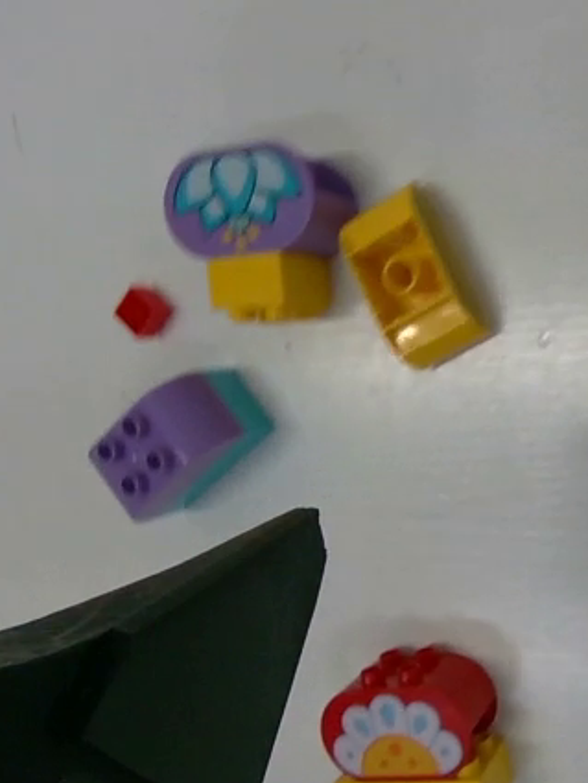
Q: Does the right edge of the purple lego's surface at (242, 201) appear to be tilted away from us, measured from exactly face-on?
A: No.
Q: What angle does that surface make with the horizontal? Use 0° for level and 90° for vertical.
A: 0 degrees.
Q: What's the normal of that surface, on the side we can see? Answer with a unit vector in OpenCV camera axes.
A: x=-0.55, y=0.08, z=-0.83
